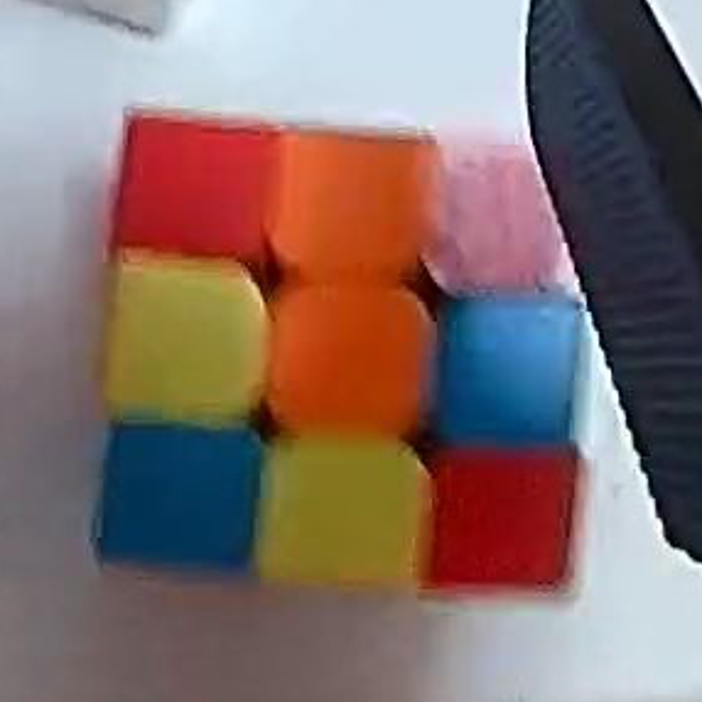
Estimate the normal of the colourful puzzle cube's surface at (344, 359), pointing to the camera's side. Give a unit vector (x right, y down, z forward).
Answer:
[0.12, -0.06, -0.99]
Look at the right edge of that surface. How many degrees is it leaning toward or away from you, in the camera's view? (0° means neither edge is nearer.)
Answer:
6 degrees away
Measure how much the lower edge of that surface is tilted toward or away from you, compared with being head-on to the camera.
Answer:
3 degrees toward
